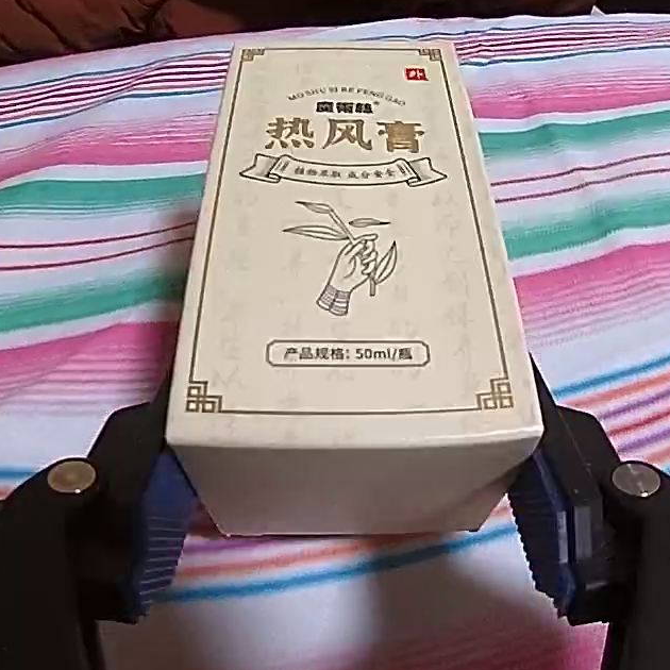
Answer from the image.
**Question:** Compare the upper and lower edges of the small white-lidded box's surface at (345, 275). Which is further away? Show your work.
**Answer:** Normal (right, down, forward): [-0.01, -0.51, -0.86]
Result: Upper.

